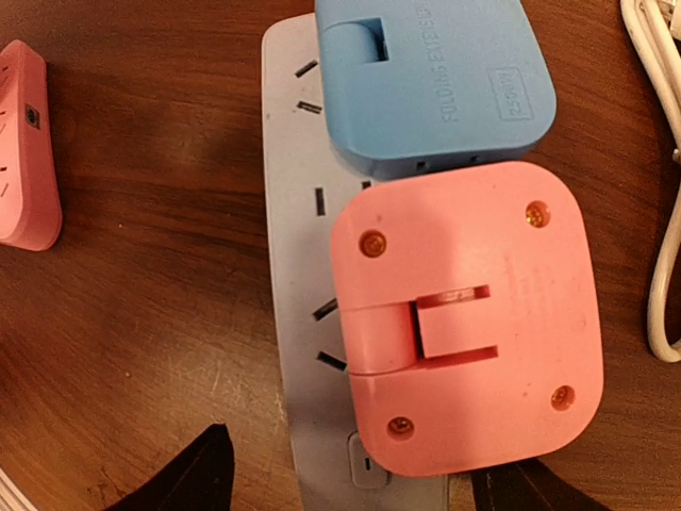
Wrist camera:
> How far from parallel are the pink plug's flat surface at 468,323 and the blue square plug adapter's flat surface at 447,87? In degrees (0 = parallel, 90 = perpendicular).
2°.
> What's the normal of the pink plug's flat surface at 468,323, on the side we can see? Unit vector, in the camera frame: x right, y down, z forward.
(-0.21, -0.09, -0.97)
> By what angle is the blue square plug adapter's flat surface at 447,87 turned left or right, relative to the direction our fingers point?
10° left.
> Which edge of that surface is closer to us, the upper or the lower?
Lower.
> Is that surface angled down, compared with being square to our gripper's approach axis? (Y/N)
N
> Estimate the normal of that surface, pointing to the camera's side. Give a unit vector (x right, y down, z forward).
(-0.18, -0.07, -0.98)
